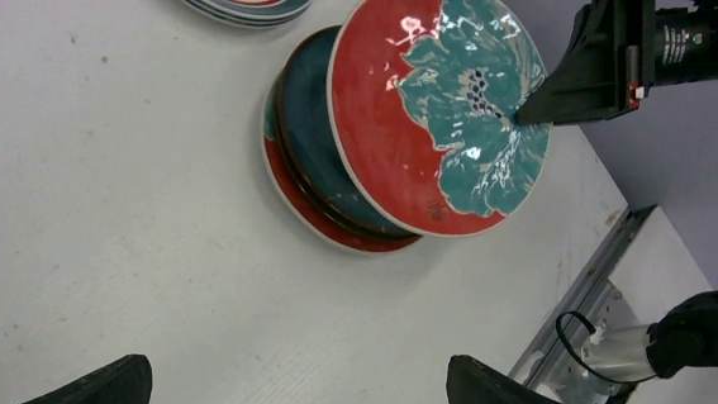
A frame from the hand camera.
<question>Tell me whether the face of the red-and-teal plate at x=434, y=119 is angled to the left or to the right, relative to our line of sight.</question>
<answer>Right.</answer>
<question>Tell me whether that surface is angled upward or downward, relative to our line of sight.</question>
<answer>Up.</answer>
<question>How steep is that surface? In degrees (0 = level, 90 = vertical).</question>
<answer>15°.</answer>
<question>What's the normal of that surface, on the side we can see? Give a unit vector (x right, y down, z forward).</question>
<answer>[0.39, -0.15, -0.91]</answer>
